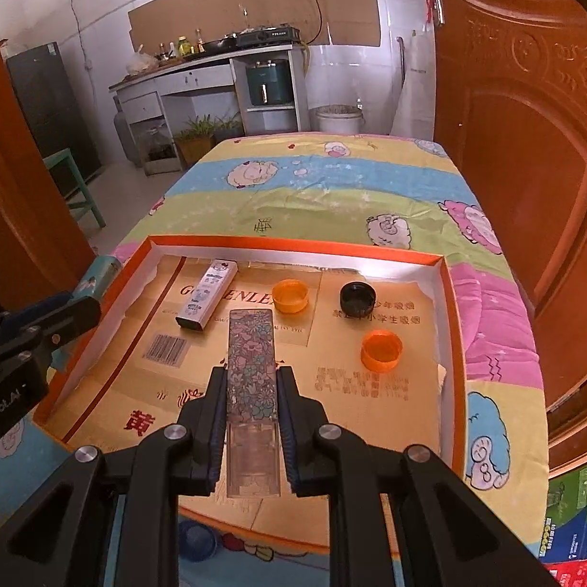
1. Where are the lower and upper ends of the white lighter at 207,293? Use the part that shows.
186,330 and 228,257
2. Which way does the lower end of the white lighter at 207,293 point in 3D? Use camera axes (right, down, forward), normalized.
[-0.24, 0.73, -0.64]
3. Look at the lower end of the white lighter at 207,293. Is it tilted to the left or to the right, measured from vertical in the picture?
to the left
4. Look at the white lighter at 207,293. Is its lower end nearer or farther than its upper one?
nearer
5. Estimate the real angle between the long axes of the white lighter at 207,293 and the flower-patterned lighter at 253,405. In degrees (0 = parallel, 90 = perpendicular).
20 degrees
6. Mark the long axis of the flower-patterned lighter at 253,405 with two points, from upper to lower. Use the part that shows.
253,309 and 254,499
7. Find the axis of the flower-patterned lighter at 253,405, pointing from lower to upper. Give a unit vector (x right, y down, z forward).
[-0.07, -0.84, 0.54]
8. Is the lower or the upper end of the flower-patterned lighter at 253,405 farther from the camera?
the upper end
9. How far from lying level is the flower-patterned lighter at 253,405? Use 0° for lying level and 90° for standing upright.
10 degrees
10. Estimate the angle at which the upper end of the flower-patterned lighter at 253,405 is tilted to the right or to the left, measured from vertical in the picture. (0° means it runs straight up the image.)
0 degrees
